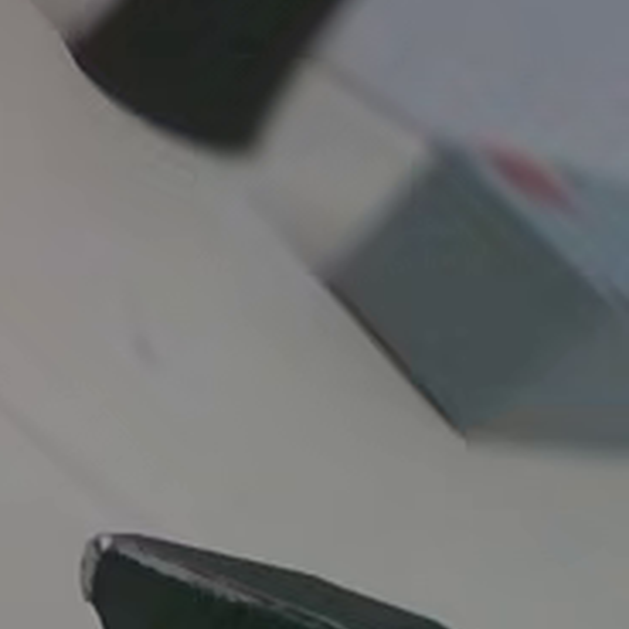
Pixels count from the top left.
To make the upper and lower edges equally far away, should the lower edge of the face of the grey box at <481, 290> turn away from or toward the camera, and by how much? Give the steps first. Normal (right, down, forward): x=-0.48, y=-0.17, z=-0.86
Result: turn it away from the camera by 11 degrees
